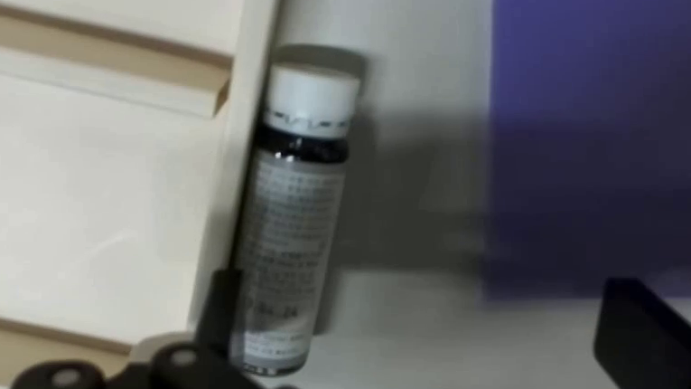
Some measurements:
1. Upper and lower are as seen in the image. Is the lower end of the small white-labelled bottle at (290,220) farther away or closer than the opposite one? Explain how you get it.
Ends: lower (268,375); upper (312,65)
Axis, upper to lower (right, down, forward): (-0.16, 0.96, 0.24)
Result: farther away
